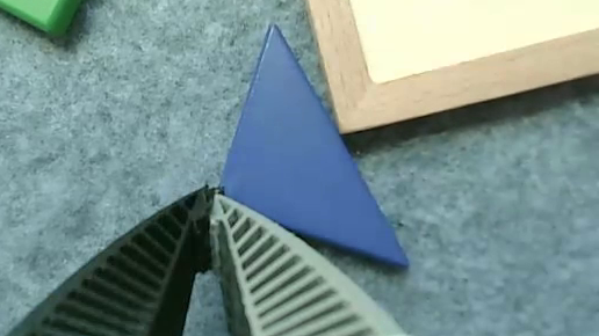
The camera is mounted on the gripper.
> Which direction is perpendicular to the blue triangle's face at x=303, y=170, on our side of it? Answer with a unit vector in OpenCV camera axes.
[-0.02, -0.02, -1.00]
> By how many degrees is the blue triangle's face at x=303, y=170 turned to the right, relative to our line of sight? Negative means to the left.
-1
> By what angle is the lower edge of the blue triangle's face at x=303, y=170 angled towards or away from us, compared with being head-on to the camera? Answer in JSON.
{"direction": "towards", "degrees": 1}
